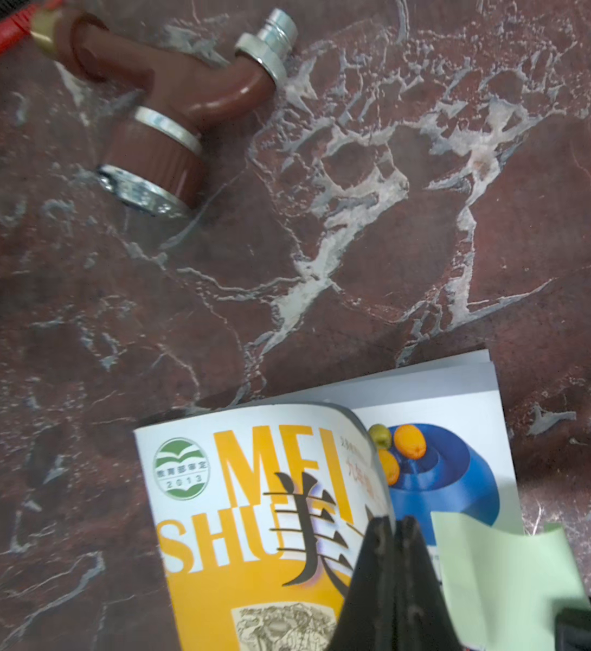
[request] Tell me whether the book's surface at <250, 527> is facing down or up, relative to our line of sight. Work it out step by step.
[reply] Normal (right, down, forward): x=-0.42, y=0.11, z=-0.90
Result: down
